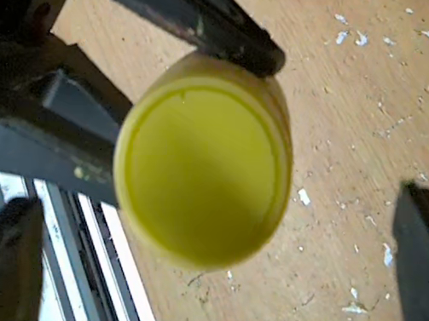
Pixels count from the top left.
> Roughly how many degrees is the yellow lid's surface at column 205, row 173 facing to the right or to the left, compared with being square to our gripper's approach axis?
7° left
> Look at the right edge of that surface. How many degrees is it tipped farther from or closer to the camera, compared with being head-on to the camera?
7° closer
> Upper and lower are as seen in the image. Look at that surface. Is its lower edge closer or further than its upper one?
Further
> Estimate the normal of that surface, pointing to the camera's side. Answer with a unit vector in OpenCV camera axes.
[-0.10, 0.32, -0.94]
